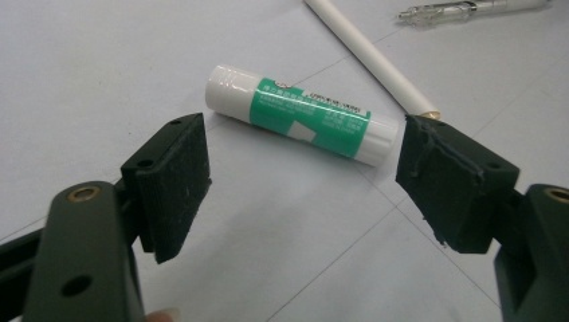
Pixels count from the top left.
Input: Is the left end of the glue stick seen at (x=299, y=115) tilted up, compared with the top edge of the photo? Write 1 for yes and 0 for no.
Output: 1
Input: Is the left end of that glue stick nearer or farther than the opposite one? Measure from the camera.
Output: farther
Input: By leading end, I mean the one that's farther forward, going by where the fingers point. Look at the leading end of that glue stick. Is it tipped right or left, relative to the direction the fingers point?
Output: left
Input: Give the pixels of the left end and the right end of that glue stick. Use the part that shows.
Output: (x=207, y=83) and (x=390, y=147)
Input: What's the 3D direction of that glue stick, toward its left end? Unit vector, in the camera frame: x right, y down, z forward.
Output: [-0.92, -0.35, 0.15]
